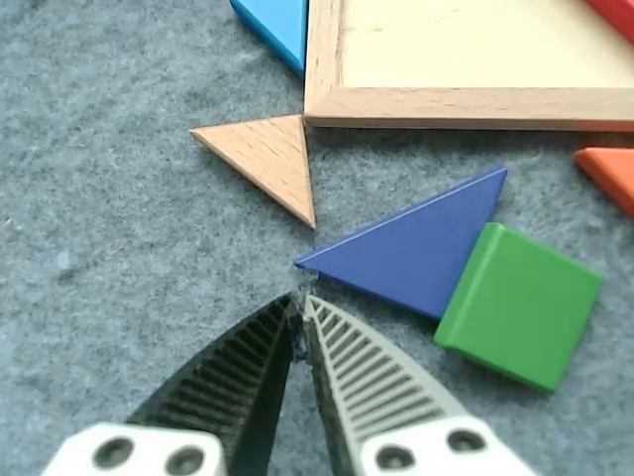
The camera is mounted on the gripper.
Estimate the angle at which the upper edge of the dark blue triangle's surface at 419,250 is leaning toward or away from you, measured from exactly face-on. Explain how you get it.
Normal (right, down, forward): x=-0.08, y=-0.08, z=-0.99
Result: away by 3 degrees
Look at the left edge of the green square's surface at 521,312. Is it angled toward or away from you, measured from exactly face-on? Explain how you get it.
Normal (right, down, forward): x=0.14, y=0.01, z=-0.99
Result: toward
